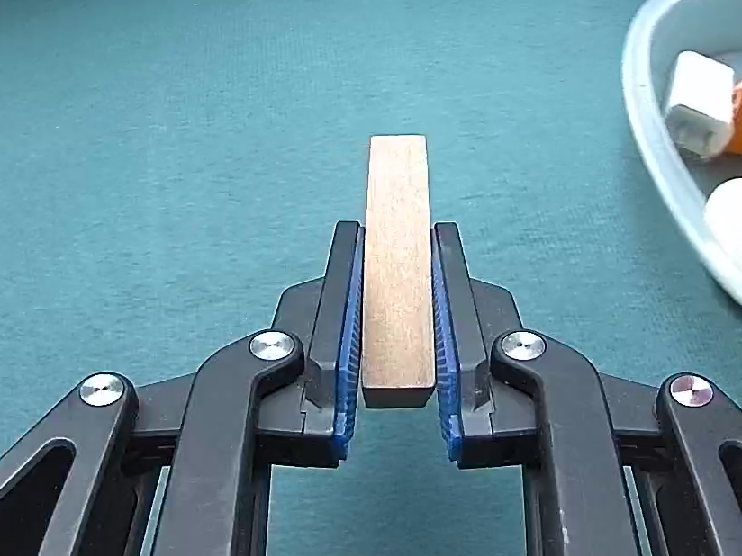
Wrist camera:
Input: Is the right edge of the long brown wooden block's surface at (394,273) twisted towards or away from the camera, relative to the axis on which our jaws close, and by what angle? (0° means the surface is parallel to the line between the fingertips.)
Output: 3 degrees towards the camera
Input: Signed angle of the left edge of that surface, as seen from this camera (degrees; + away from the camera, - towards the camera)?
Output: 2
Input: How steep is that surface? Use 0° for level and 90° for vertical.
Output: 4 degrees
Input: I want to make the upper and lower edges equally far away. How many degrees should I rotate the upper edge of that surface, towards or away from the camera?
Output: turn it 25 degrees towards the camera
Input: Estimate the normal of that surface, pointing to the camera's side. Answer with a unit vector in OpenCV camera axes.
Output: [-0.06, -0.42, -0.91]
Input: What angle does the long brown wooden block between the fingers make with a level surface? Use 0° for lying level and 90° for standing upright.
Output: 0 degrees
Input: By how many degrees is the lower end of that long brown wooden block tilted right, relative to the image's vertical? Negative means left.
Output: -1
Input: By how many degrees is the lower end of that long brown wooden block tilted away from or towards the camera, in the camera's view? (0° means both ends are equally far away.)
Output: 27 degrees towards the camera
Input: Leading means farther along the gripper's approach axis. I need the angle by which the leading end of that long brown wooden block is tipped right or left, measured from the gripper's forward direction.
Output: 1 degree right
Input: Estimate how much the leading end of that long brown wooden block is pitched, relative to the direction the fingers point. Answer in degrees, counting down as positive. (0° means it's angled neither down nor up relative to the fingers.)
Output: -31
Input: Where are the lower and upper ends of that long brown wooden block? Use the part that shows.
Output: (395,408) and (398,135)
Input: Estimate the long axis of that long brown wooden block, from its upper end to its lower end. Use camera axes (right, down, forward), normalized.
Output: [-0.04, 0.91, -0.42]
